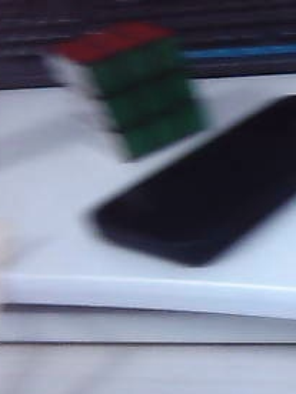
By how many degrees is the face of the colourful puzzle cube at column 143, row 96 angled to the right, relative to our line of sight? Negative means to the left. 23
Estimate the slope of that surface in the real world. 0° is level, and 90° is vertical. 90 deg.
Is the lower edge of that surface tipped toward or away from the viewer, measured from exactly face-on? Away.
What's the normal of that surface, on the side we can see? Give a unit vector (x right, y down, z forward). x=0.40, y=0.27, z=-0.88
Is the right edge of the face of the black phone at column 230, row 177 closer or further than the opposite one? Closer.
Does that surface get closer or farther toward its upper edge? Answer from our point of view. Farther.
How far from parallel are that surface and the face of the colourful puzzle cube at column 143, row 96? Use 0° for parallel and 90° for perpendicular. 90 deg.
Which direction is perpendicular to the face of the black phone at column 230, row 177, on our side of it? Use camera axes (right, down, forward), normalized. x=-0.32, y=-0.86, z=-0.41
